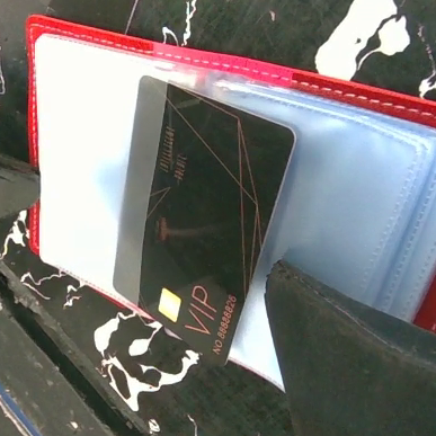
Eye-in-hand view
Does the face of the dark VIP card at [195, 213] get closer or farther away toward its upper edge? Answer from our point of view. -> Closer
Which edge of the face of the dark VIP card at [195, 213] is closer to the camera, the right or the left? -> The right edge
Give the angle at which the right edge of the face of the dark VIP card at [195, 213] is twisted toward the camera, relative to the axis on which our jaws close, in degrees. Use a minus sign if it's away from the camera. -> 40
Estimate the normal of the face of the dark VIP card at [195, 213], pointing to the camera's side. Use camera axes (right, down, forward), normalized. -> (-0.51, 0.34, -0.79)
